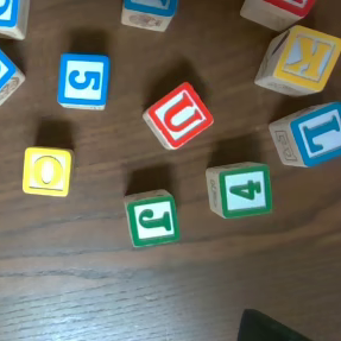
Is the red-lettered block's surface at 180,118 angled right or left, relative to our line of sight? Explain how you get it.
Normal (right, down, forward): [0.16, 0.07, -0.98]
Result: Right.
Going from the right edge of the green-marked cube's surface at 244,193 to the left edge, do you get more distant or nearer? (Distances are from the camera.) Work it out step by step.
Normal (right, down, forward): [0.16, 0.06, -0.99]
Result: Nearer.
